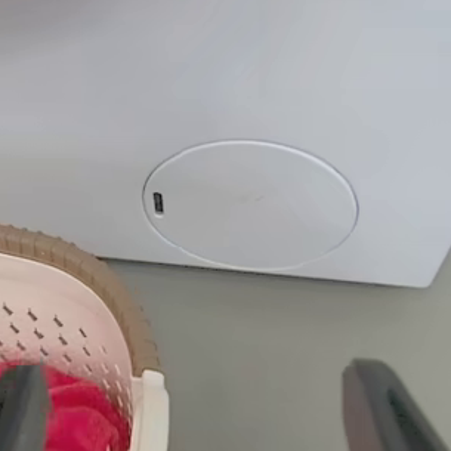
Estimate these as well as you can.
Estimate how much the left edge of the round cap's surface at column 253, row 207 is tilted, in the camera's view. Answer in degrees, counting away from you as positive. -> 6
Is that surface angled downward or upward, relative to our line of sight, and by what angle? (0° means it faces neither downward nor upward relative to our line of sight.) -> down by 54°
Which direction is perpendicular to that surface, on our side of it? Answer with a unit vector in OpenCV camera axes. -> x=-0.09, y=0.82, z=-0.57
